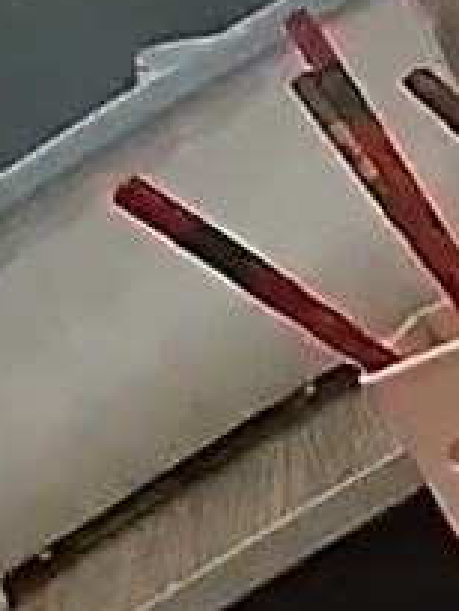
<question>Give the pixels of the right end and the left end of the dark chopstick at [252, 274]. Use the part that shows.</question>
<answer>[390, 368] and [115, 181]</answer>
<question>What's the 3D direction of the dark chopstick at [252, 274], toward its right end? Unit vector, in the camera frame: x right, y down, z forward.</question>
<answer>x=0.81, y=0.56, z=0.15</answer>
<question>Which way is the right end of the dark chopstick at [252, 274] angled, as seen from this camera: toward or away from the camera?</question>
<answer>Away from the camera</answer>
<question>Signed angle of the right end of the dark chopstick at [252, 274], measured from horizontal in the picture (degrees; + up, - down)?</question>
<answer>-34</answer>
